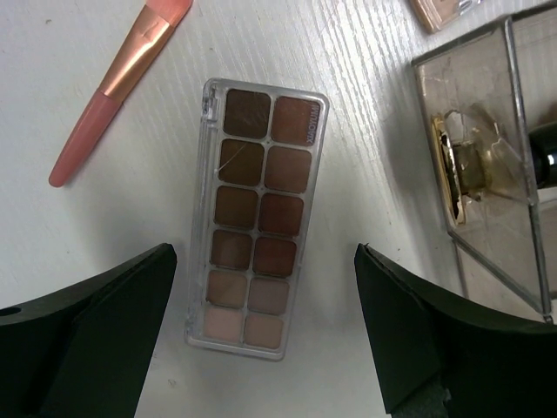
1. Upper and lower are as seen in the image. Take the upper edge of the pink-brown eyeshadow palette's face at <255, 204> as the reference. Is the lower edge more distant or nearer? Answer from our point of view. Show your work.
Normal (right, down, forward): (-0.08, 0.25, -0.96)
Result: more distant
